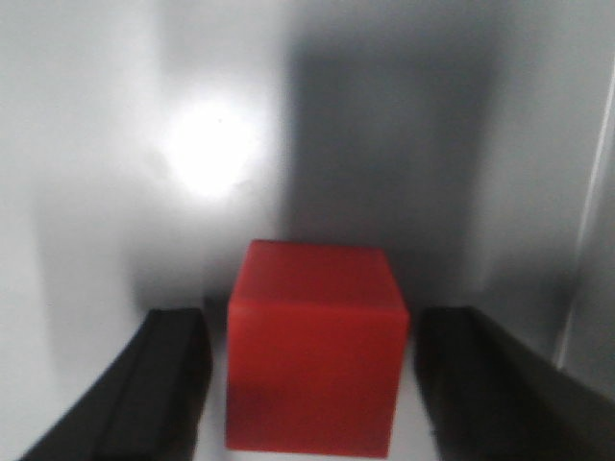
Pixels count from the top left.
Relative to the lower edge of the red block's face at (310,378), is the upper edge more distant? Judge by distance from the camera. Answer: no
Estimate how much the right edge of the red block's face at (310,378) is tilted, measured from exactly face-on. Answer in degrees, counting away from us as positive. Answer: 6
